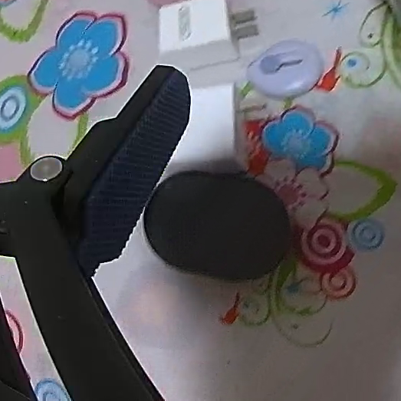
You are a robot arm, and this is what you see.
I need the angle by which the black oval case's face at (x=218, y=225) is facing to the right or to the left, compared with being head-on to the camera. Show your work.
Normal (right, down, forward): (-0.33, -0.23, -0.92)
Result: 18 degrees left
